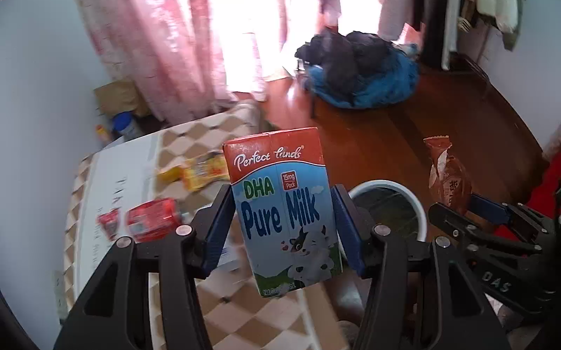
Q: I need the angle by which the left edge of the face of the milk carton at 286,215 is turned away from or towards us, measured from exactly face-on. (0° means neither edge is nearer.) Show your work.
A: Normal (right, down, forward): (0.13, -0.03, -0.99)
Result: 9° towards
